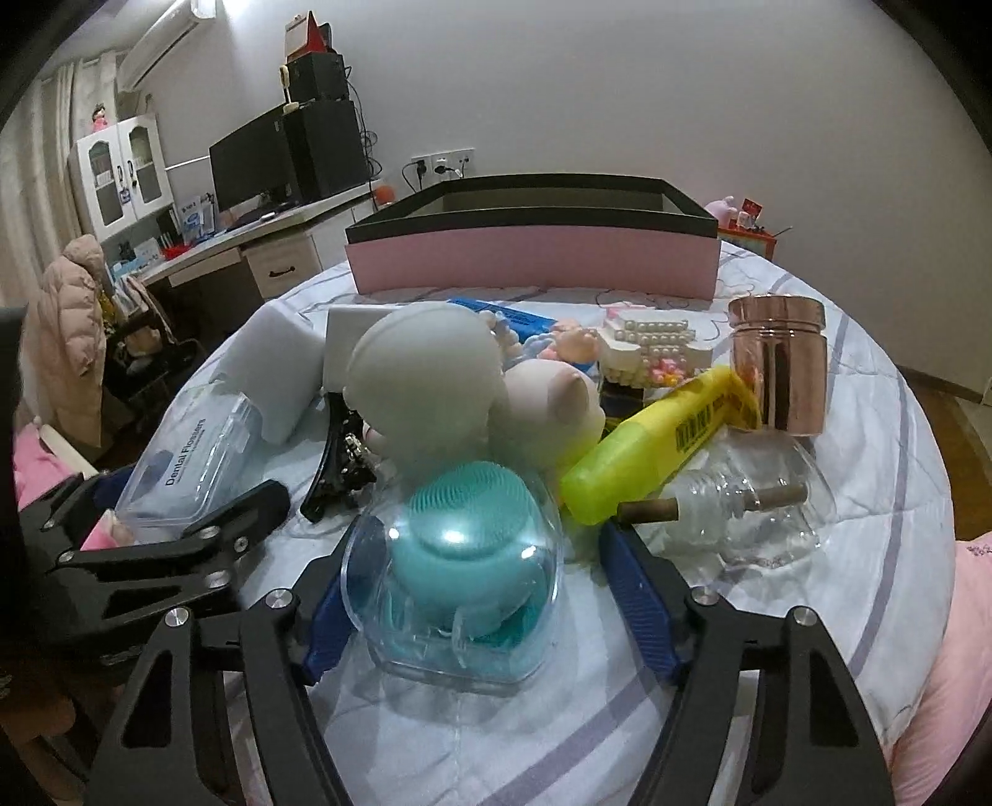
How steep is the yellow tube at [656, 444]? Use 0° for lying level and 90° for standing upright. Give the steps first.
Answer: Ends: right [740, 376]; left [567, 507]
Axis, left to right (right, down, forward): (0.83, -0.40, 0.38)
Up: (-0.10, -0.76, -0.65)
Result: 1°
